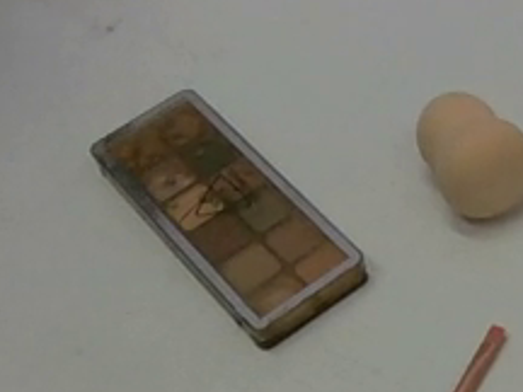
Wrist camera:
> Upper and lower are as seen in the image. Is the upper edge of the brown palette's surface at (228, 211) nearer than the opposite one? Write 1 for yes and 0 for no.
0
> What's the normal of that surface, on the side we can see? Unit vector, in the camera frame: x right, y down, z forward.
x=-0.25, y=-0.65, z=-0.71
